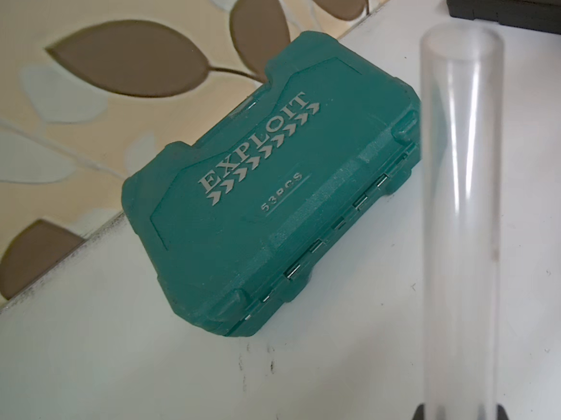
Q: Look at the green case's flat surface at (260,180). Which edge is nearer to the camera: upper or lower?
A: The lower edge
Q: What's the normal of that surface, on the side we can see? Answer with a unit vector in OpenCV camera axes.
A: x=-0.58, y=-0.47, z=-0.66
